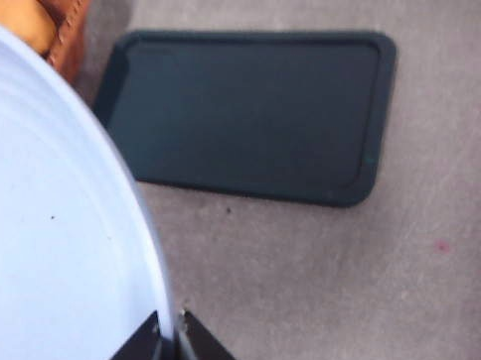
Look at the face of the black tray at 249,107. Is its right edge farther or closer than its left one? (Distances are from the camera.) Closer
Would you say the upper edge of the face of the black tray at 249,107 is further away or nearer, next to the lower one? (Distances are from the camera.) Further away
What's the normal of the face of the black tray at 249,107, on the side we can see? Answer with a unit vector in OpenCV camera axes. x=-0.15, y=-0.44, z=-0.89
